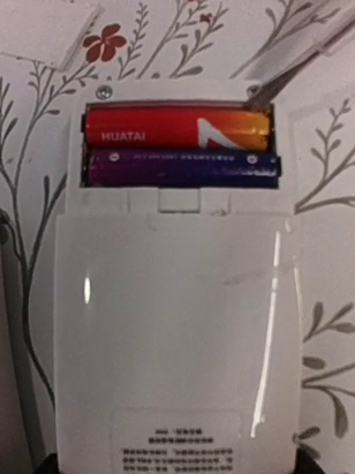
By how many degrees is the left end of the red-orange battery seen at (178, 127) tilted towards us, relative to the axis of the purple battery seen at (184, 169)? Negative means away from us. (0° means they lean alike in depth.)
1
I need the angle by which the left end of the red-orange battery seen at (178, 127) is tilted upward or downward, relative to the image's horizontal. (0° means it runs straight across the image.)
Up by 1 degree.
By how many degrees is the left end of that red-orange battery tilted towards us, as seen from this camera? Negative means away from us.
-1
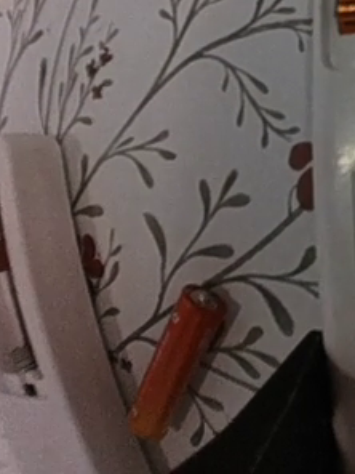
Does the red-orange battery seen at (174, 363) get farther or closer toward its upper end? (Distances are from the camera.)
Closer.
